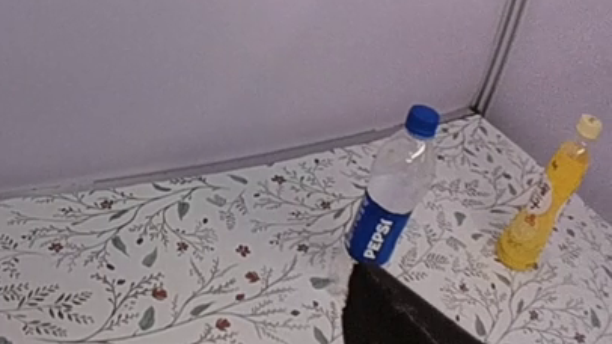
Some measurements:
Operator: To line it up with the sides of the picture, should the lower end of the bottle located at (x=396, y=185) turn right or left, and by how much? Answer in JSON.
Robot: {"turn": "right", "degrees": 22}
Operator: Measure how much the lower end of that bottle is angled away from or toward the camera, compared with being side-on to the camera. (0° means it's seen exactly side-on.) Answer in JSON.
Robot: {"direction": "away", "degrees": 28}
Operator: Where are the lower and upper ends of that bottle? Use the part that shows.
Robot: (x=362, y=262) and (x=425, y=105)
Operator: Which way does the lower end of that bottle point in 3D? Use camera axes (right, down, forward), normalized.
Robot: x=-0.26, y=0.84, z=0.48
